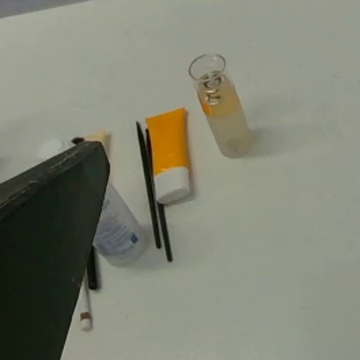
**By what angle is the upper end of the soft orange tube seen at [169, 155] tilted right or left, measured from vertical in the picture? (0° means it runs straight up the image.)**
left by 5°

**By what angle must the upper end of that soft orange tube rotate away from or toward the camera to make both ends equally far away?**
turn it toward the camera by 44°

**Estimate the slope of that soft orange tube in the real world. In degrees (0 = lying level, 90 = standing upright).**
5°

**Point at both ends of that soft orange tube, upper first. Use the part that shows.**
[165, 108] and [173, 202]

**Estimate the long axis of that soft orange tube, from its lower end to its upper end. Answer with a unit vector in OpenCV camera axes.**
x=-0.08, y=-0.75, z=0.65

